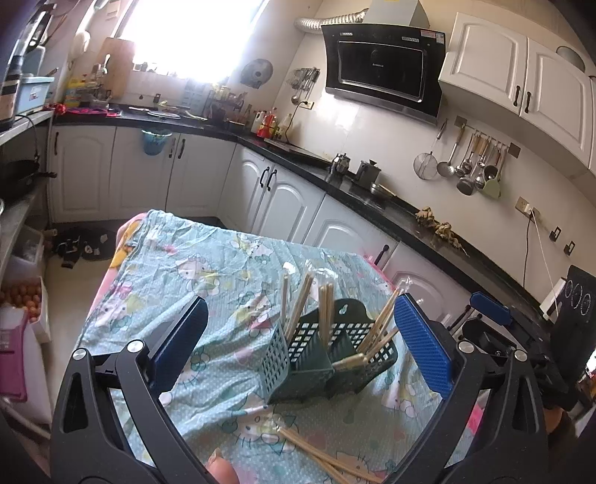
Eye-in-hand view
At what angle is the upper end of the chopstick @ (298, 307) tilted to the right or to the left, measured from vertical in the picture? right by 19 degrees
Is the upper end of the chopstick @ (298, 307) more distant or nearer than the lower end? nearer
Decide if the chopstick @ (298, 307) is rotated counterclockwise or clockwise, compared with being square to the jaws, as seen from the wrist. CW
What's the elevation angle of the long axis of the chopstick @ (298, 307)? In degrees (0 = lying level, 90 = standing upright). 82 degrees
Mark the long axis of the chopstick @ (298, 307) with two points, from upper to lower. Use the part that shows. (310, 272) and (286, 341)
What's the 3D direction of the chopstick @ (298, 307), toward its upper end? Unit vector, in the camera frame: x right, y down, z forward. x=0.24, y=-0.88, z=-0.41
